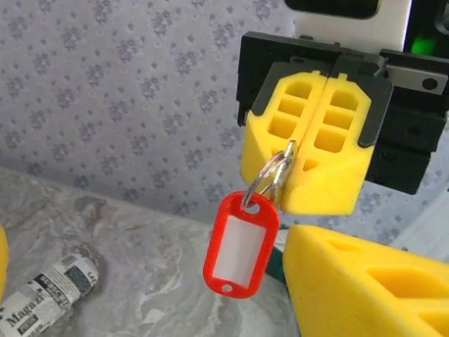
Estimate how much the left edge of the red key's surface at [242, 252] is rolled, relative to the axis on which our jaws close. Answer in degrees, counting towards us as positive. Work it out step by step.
Normal (right, down, forward): [-0.09, 0.30, -0.95]
Line between the fingertips: [0.98, -0.02, 0.20]
Result: -16

